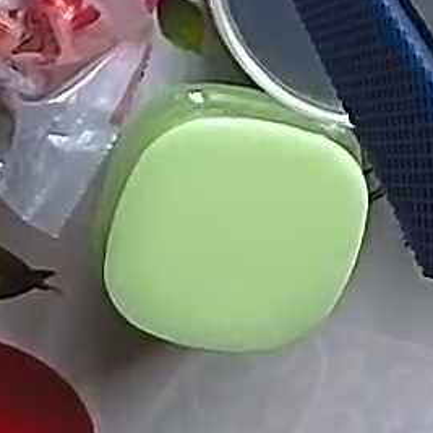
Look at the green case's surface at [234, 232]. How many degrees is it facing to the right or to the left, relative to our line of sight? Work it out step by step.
Normal (right, down, forward): x=0.05, y=0.21, z=-0.98
Result: Right by 4°
